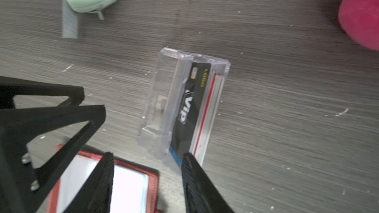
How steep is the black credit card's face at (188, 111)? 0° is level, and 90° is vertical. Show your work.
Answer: Normal (right, down, forward): [-0.85, -0.18, -0.50]
Up: [-0.10, 0.10, -0.99]
Result: 56 degrees
